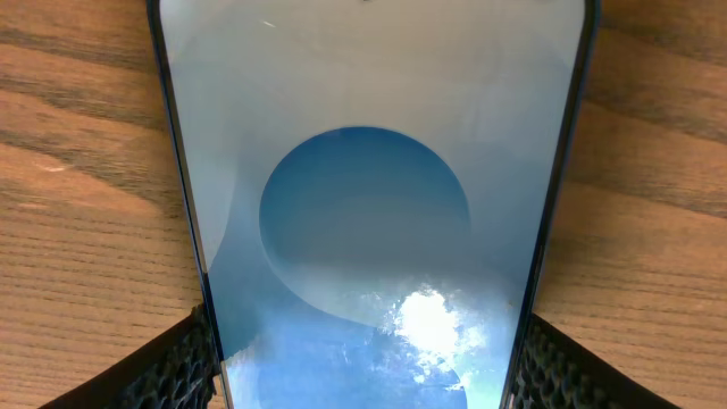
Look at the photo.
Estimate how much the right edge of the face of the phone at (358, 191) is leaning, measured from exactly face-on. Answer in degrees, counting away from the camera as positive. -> -3
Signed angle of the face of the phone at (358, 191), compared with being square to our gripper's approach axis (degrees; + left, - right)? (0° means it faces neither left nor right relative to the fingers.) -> 2
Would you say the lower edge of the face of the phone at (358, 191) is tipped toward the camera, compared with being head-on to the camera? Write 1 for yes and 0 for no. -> 0
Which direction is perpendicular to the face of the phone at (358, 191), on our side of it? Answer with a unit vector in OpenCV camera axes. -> (-0.04, 0.35, -0.94)
